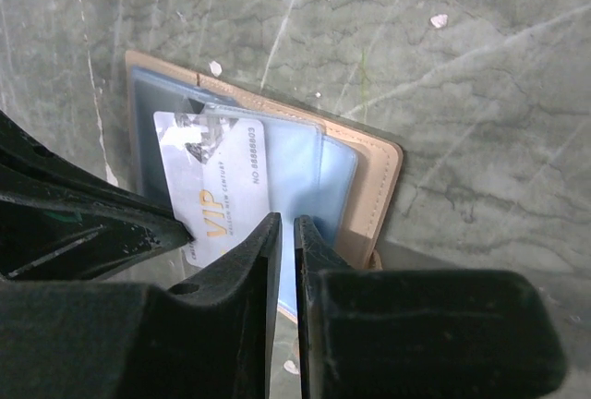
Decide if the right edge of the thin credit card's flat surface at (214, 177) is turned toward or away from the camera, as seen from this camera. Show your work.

Normal (right, down, forward): [-0.42, 0.42, -0.80]
Result: Toward the camera.

